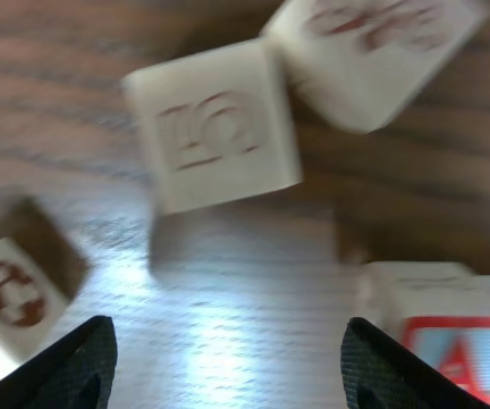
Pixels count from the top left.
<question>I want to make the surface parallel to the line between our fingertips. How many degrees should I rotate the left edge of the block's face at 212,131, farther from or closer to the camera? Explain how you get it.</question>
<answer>Normal (right, down, forward): x=0.03, y=0.27, z=-0.96
Line between the fingertips: x=1.00, y=0.01, z=0.06
Result: turn it closer to the camera by 1°</answer>
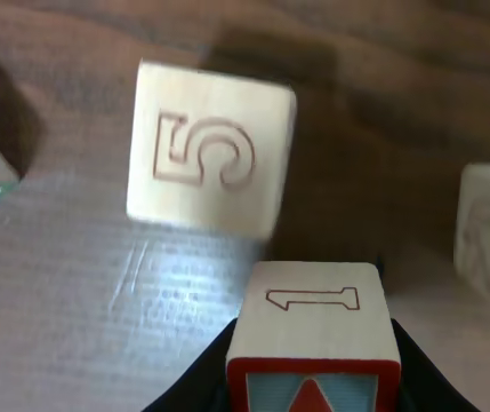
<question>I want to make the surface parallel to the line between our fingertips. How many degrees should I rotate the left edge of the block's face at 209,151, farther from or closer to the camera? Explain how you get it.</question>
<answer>Normal (right, down, forward): x=-0.14, y=0.17, z=-0.97
Line between the fingertips: x=0.99, y=0.01, z=-0.17
Result: turn it farther from the camera by 2°</answer>
